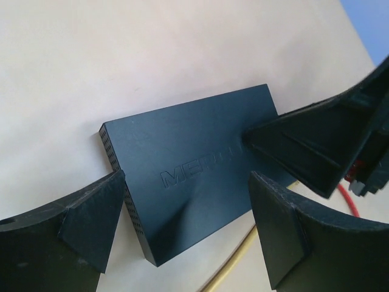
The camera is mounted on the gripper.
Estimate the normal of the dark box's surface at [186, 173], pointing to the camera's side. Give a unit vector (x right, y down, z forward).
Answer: (0.49, -0.16, -0.85)
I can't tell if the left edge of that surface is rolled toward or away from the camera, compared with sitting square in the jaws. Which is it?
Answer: toward
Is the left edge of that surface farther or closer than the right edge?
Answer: closer
